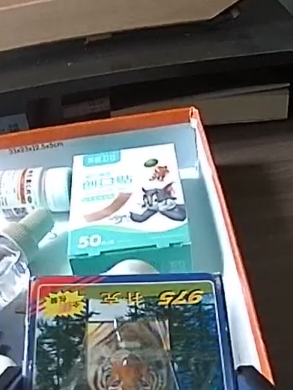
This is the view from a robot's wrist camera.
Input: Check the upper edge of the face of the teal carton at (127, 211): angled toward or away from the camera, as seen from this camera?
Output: Away
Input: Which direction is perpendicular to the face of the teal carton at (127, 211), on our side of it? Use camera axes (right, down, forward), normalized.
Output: (-0.11, -0.77, -0.63)
